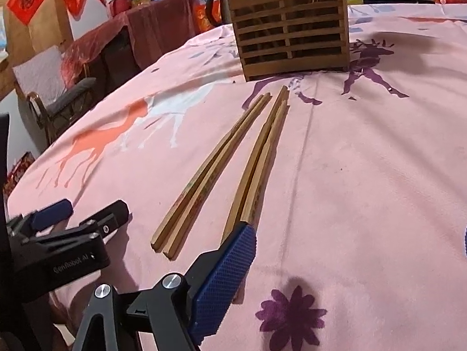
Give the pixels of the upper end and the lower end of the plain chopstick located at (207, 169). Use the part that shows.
(269, 95) and (153, 249)
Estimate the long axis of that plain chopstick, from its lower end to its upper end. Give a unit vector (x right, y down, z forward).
(0.47, -0.66, 0.58)
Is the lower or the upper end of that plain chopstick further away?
upper
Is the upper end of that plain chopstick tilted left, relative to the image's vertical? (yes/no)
no
